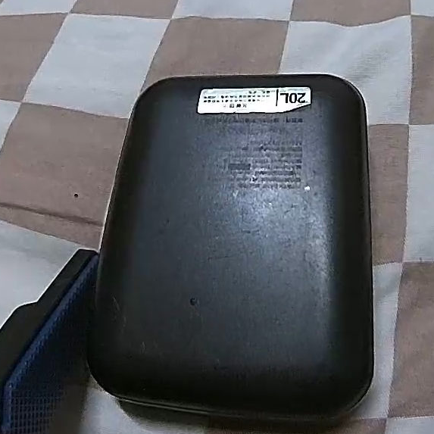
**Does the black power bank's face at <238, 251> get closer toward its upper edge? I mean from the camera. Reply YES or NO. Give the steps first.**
Normal (right, down, forward): (-0.20, -0.36, -0.91)
Result: NO

